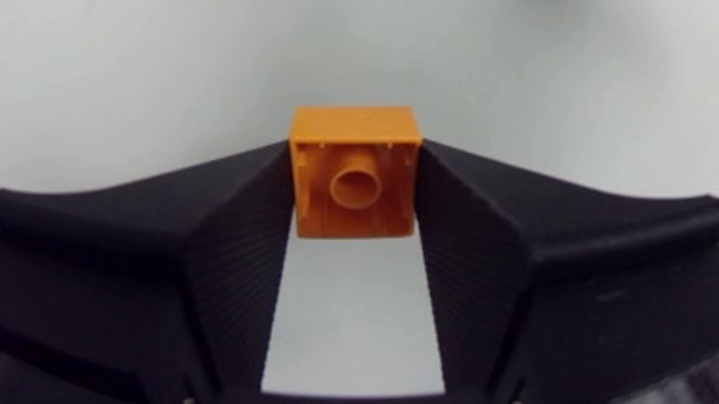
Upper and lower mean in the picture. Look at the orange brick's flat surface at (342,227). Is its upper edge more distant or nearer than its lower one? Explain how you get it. Normal (right, down, forward): x=0.01, y=0.51, z=-0.86
Result: nearer
